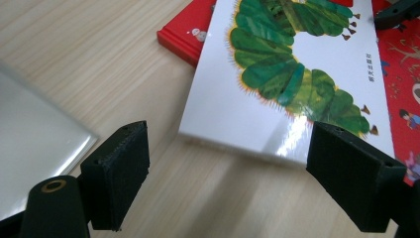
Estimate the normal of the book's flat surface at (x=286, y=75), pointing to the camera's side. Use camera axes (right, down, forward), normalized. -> [0.11, -0.35, -0.93]
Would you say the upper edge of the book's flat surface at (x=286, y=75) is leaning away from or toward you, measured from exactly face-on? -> away from me
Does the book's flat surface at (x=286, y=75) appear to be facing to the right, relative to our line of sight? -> yes
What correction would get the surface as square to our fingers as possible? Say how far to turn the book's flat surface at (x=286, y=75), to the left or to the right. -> turn it to the left by 8 degrees
